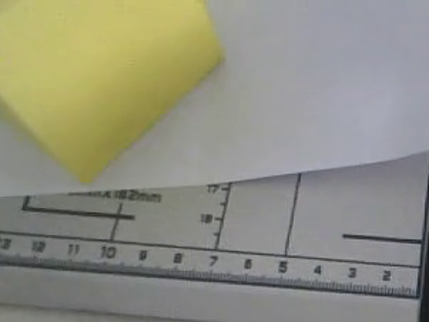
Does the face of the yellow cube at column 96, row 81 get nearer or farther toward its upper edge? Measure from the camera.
Nearer.
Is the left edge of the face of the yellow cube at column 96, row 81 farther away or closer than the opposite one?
Closer.
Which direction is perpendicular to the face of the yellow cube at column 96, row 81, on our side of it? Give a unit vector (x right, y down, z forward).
(0.66, 0.53, -0.53)
